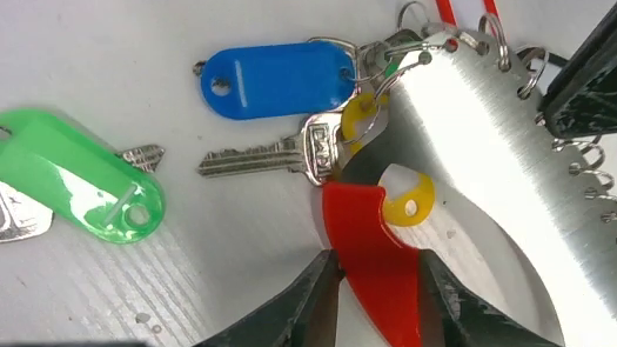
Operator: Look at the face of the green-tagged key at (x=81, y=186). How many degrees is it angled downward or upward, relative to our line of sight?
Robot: 9 degrees down
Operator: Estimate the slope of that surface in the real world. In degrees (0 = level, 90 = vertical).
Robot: 11 degrees
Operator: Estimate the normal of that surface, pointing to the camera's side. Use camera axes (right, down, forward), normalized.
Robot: (0.25, 0.13, -0.96)
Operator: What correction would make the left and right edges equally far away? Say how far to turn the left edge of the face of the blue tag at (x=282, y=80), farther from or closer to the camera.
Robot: Turn it 6 degrees farther from the camera
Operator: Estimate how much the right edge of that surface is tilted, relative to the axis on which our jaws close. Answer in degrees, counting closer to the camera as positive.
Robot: -18
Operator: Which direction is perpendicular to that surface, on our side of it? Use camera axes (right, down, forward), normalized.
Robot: (0.15, -0.02, -0.99)
